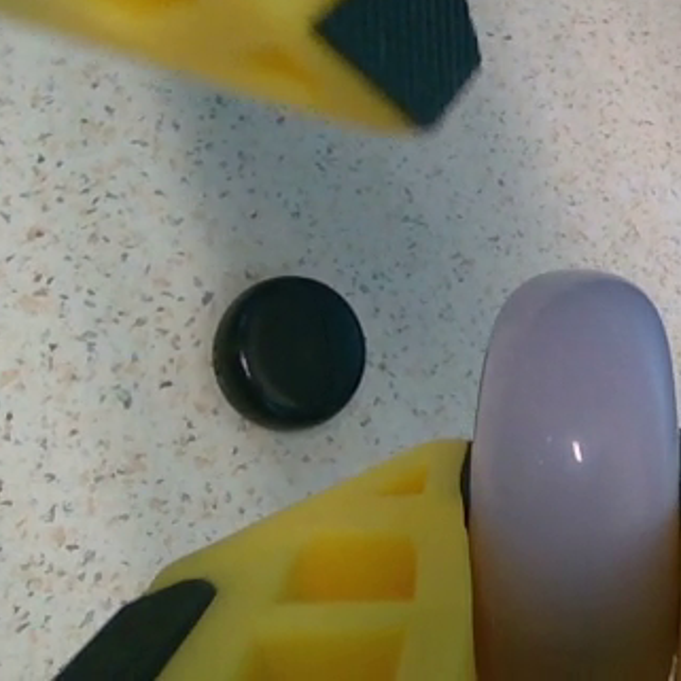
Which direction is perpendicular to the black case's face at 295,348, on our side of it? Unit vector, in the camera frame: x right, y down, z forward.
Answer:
(0.46, -0.20, -0.86)
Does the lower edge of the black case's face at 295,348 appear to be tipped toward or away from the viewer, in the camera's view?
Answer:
toward the viewer
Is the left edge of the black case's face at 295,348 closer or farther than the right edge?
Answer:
closer
